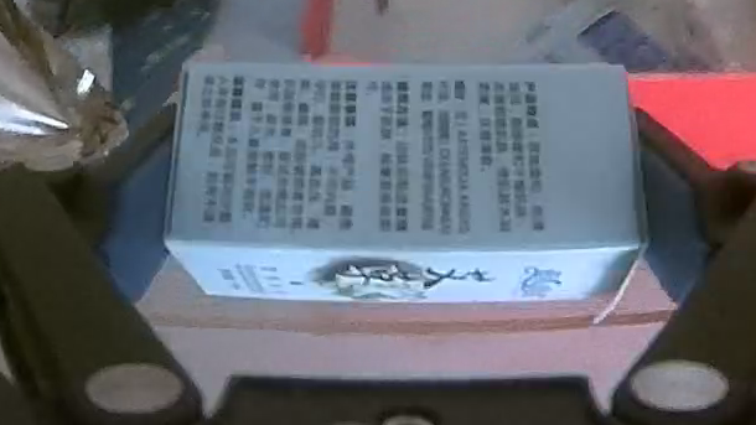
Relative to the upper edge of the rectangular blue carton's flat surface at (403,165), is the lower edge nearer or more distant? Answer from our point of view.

nearer

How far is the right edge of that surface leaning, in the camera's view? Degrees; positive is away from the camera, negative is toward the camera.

-1

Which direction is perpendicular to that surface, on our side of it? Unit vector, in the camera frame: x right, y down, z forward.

(-0.04, -0.33, -0.94)

